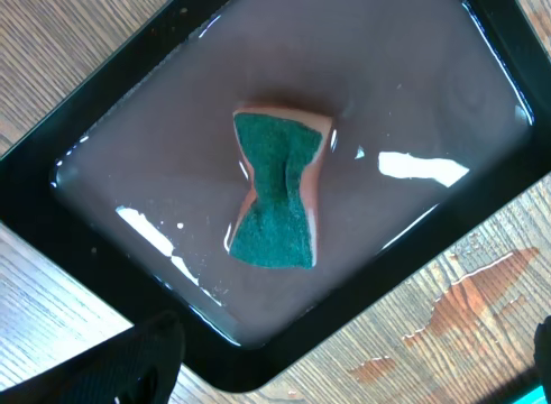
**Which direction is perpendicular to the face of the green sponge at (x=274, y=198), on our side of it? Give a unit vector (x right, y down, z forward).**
(-0.23, 0.28, -0.93)

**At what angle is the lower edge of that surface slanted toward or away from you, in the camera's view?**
16 degrees away.

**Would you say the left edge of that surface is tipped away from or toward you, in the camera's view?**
Away.

